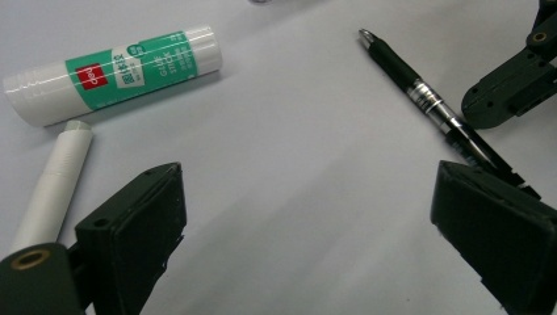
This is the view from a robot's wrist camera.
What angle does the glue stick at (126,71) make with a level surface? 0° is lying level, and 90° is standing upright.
1 deg.
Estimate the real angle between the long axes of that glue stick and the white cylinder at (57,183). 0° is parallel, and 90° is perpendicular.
59 deg.
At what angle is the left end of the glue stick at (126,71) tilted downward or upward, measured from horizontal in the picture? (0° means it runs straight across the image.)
18 deg downward.
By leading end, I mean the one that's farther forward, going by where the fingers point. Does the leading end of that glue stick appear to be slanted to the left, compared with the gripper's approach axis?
No.
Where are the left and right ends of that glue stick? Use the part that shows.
(14,108) and (216,42)
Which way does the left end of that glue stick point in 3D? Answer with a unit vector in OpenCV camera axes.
[-0.86, 0.42, -0.28]
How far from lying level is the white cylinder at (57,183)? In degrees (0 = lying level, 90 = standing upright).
2 deg.
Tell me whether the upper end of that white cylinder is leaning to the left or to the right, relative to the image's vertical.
To the right.
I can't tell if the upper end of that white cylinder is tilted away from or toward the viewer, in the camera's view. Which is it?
Away from the viewer.
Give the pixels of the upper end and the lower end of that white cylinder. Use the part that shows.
(81,122) and (29,252)
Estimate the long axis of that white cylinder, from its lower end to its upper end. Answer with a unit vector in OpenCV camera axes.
[0.01, -0.89, 0.45]
